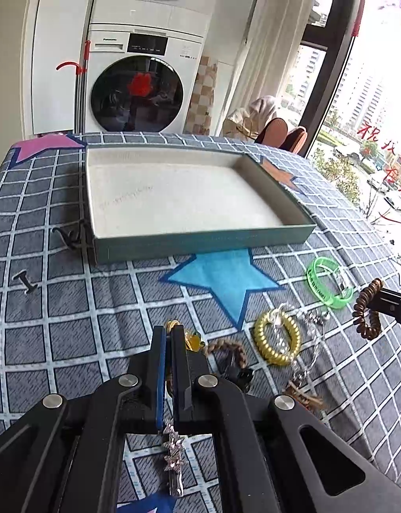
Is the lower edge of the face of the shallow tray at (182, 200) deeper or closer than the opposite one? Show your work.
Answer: Normal (right, down, forward): x=0.27, y=-0.66, z=-0.70
Result: closer
